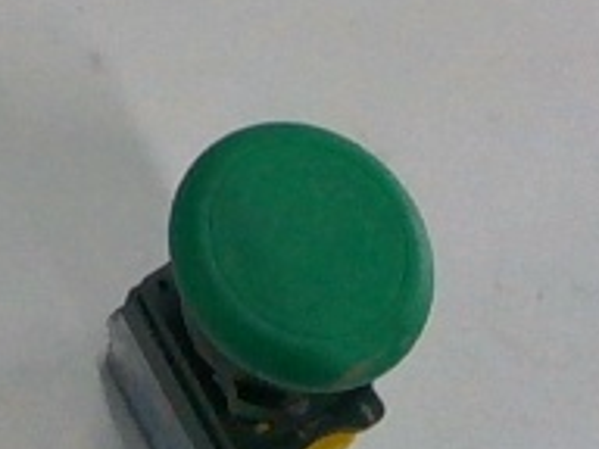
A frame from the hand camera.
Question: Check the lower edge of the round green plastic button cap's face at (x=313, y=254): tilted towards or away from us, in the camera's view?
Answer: Towards us.

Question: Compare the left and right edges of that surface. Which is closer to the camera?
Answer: The left edge.

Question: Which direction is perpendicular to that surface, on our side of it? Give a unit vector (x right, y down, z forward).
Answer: x=0.19, y=-0.44, z=-0.87

